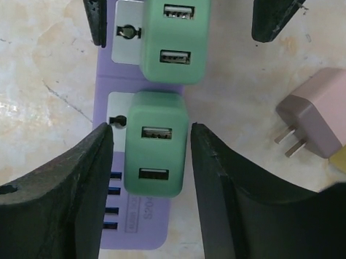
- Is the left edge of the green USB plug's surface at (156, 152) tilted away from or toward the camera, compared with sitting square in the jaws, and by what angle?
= 0 degrees
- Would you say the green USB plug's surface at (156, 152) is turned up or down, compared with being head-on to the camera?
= down
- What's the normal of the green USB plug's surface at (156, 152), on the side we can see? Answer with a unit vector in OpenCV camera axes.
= (0.04, 0.28, -0.96)
